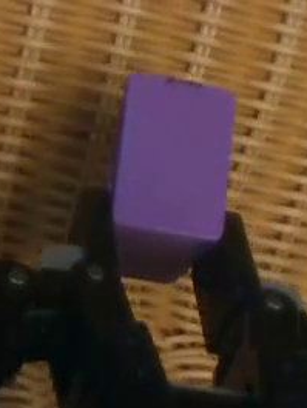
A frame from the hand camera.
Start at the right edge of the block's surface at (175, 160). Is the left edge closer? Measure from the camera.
yep
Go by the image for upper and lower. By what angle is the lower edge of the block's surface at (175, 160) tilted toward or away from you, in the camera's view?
29° toward me
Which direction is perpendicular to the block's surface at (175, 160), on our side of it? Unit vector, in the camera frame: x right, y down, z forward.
x=0.15, y=-0.44, z=-0.88
